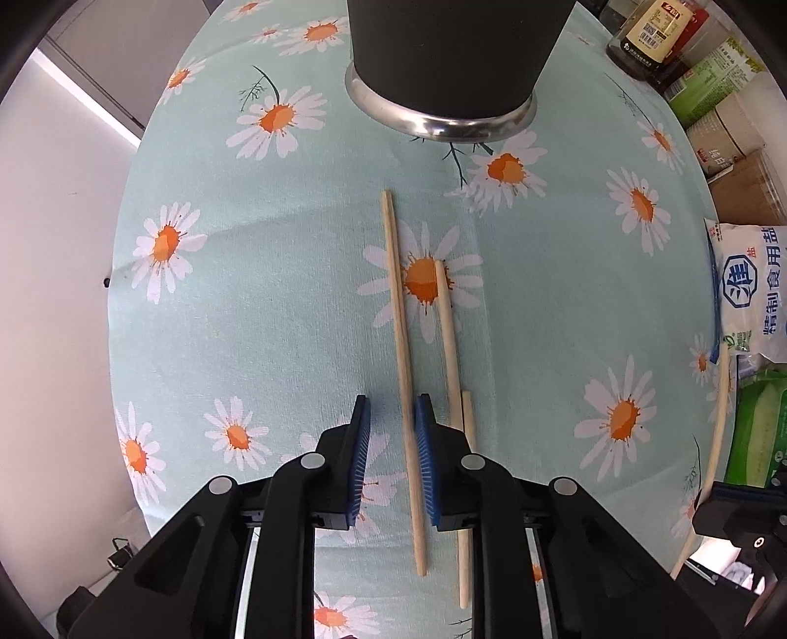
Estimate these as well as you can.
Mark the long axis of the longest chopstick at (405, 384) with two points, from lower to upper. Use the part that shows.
(422, 576) and (386, 189)
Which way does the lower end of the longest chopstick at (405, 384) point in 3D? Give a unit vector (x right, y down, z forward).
[0.09, 0.99, -0.09]
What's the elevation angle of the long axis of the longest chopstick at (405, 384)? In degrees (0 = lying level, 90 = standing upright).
0°
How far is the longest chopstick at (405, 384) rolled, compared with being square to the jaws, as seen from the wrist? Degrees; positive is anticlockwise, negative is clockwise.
6
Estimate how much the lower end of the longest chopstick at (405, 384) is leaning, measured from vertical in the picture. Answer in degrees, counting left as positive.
-5
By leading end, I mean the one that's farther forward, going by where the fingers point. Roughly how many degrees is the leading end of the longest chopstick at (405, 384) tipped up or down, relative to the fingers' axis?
Up by 71°
